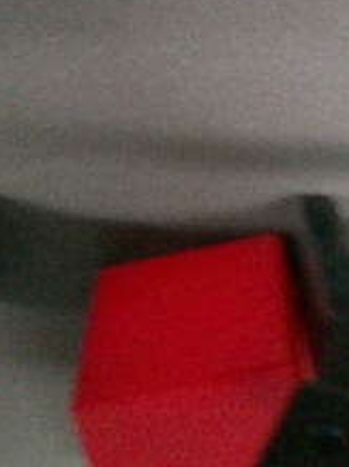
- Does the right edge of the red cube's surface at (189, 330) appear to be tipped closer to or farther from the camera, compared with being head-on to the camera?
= Closer to the camera.
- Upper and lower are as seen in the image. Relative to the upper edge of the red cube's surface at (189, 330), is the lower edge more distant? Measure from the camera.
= No.
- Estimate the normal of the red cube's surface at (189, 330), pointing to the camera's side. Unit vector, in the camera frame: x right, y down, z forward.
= (-0.26, -0.73, -0.64)
